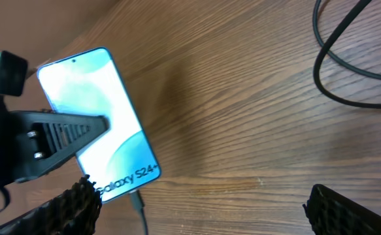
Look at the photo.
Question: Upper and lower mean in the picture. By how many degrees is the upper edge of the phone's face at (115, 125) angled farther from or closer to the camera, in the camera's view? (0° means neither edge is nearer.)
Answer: 2° closer

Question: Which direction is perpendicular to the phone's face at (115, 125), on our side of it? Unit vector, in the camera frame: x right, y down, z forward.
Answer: x=0.11, y=0.00, z=-0.99

